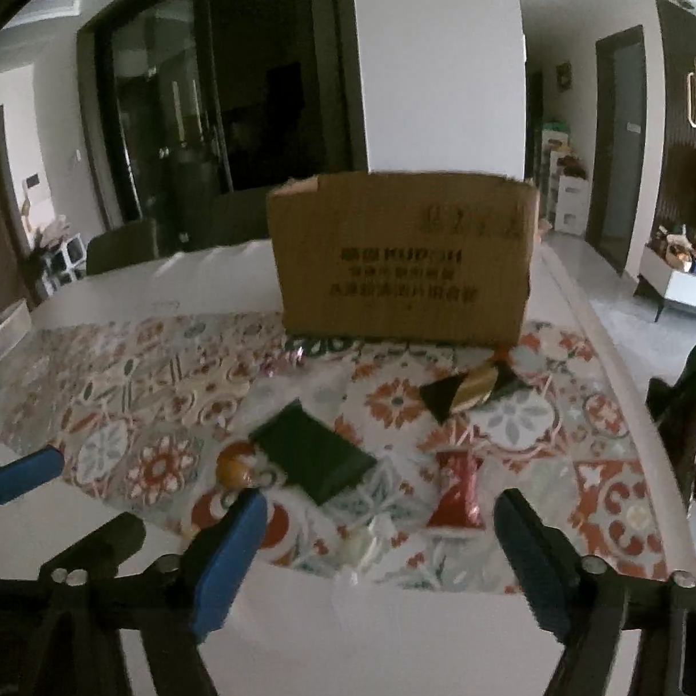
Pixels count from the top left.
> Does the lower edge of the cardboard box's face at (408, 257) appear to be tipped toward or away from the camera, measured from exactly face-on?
away
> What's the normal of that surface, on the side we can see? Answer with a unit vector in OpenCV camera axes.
[-0.25, 0.56, -0.79]
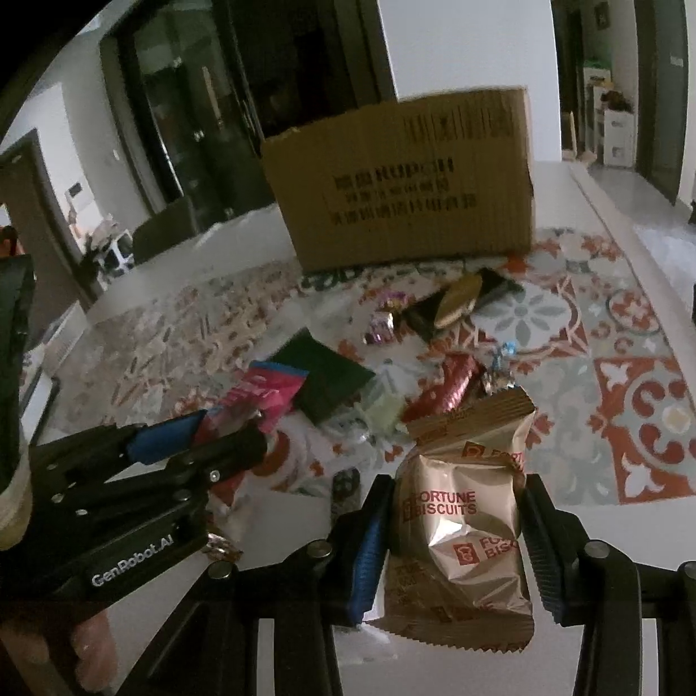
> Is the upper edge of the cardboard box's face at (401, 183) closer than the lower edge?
yes
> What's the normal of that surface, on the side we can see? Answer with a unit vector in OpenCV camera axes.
[-0.30, 0.69, -0.66]
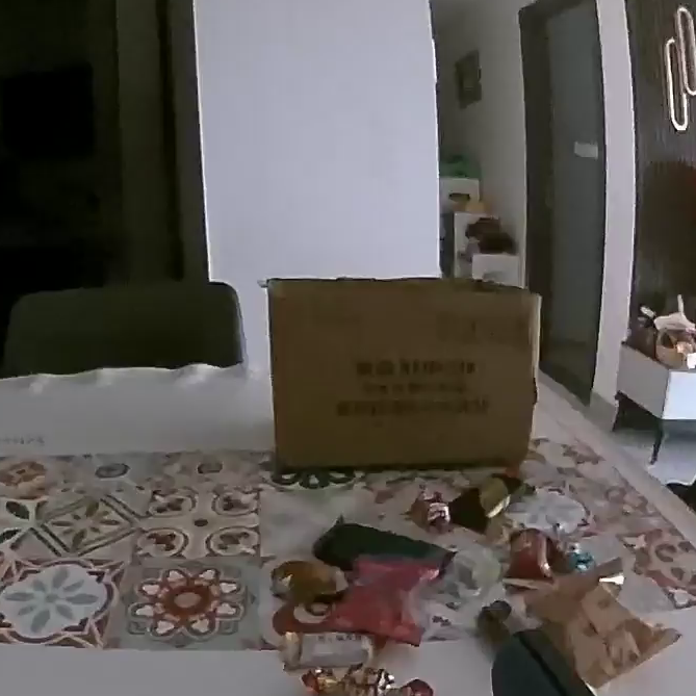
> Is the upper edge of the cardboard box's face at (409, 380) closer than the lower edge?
yes
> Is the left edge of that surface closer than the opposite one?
yes
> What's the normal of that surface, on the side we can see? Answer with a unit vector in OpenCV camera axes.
[0.12, 0.21, -0.97]
